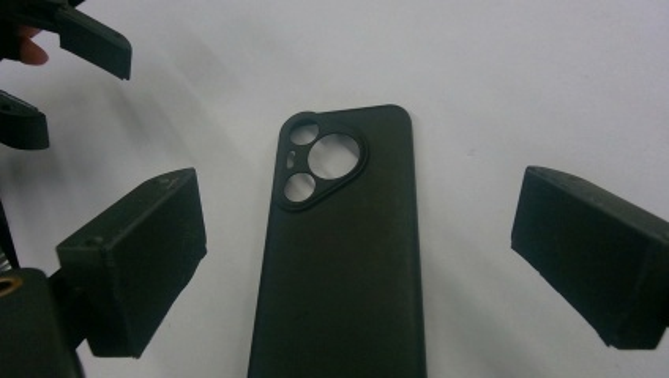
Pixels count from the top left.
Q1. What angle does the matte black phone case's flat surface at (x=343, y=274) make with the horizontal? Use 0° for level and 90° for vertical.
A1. 0°

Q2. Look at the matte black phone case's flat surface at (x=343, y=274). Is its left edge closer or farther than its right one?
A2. farther

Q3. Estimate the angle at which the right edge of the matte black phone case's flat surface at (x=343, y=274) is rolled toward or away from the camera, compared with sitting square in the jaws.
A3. 14° toward

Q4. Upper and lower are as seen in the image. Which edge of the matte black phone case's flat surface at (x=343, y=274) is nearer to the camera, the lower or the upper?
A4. lower

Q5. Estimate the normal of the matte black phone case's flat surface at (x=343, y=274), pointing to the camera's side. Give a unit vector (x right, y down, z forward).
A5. [-0.23, -0.43, -0.87]

